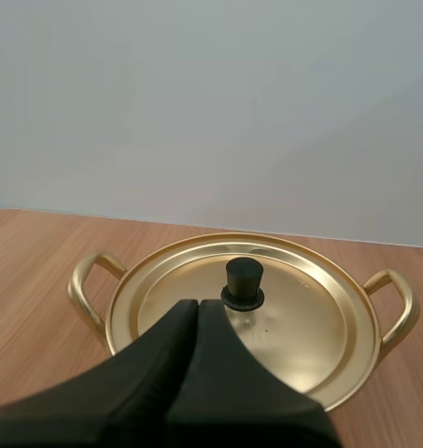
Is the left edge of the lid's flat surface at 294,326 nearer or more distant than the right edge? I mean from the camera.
nearer

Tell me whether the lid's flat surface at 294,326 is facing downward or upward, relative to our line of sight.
up

